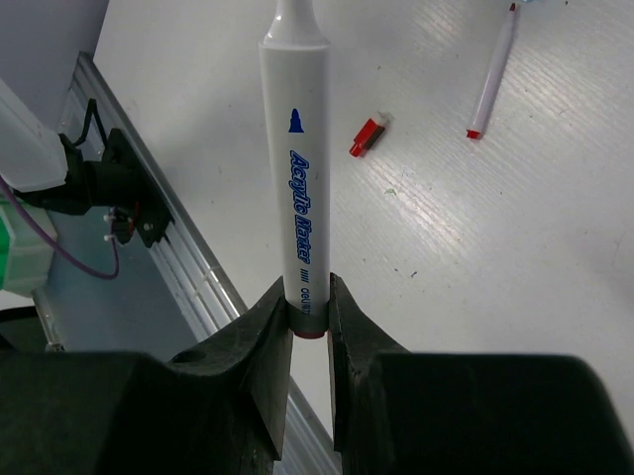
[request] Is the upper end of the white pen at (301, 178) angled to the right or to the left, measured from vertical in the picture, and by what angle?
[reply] Left by 2 deg.
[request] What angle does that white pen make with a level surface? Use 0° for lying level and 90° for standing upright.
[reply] 30 deg.
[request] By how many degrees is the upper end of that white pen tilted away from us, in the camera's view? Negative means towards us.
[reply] -41
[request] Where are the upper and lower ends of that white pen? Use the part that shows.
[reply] (293, 0) and (308, 338)
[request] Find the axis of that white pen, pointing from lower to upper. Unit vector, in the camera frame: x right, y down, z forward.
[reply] x=-0.01, y=-0.73, z=-0.68
